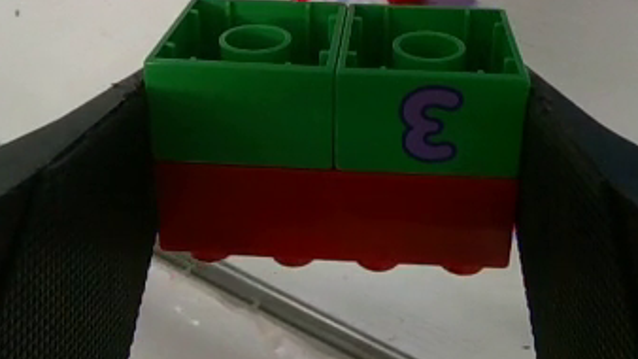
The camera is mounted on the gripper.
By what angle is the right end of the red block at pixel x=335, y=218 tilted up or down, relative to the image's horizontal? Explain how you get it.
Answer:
Ends: right x=516, y=229; left x=152, y=206
Result: Down by 4°.
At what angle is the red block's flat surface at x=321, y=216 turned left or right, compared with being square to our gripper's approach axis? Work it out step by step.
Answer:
Normal (right, down, forward): (-0.10, 0.55, -0.83)
Fingers: (0.04, -0.90, 0.43)
Result: Left by 3°.
